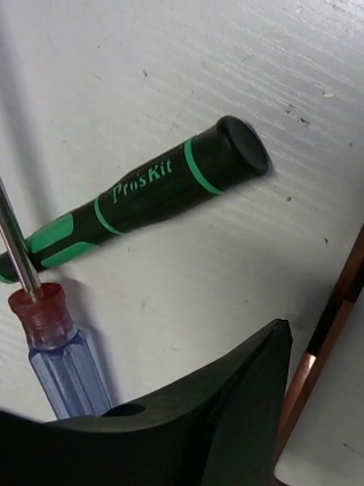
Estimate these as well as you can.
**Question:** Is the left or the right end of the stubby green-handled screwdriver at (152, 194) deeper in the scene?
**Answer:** Left.

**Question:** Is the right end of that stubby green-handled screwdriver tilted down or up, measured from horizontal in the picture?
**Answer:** Up.

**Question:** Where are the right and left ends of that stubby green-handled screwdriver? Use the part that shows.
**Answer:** (259, 138) and (29, 259)

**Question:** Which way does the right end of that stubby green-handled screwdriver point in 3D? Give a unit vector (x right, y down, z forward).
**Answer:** x=0.71, y=-0.36, z=-0.61

